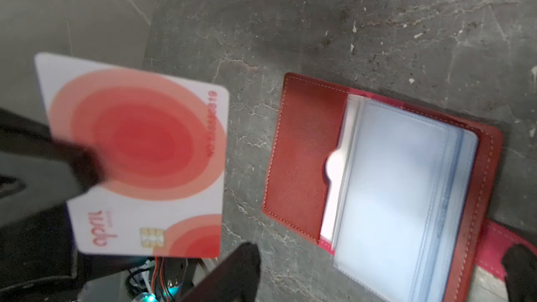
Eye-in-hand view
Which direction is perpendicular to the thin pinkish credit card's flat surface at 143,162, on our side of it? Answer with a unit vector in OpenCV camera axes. (-0.16, 0.56, -0.81)
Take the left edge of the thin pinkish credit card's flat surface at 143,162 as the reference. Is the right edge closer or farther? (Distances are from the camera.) closer
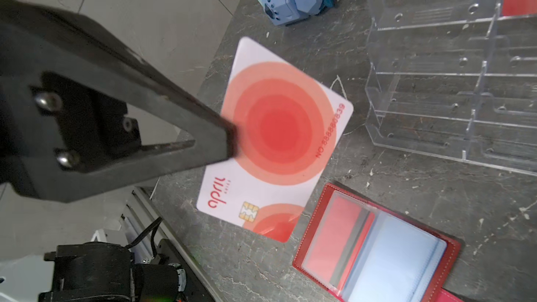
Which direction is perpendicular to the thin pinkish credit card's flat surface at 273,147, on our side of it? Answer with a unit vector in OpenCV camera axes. (-0.21, 0.33, -0.92)
